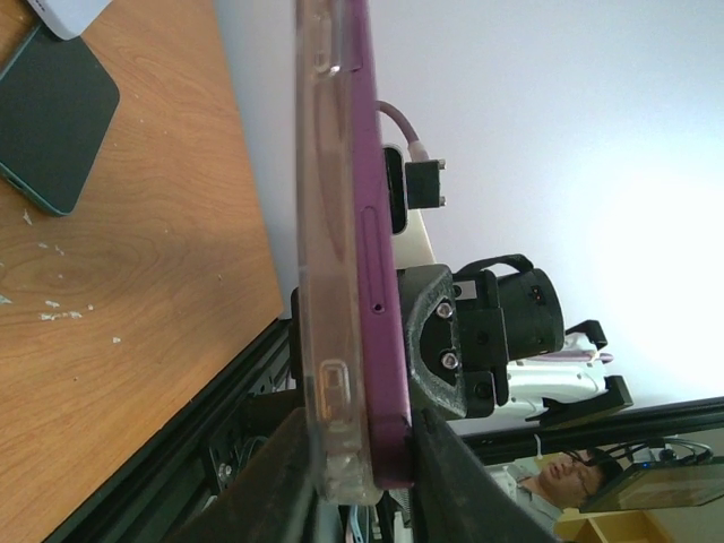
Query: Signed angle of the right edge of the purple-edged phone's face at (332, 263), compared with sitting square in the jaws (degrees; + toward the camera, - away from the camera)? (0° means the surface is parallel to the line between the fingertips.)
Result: -1
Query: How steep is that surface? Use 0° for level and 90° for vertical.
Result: 83°
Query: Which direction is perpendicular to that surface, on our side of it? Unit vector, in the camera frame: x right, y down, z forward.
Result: (0.01, -0.09, -1.00)
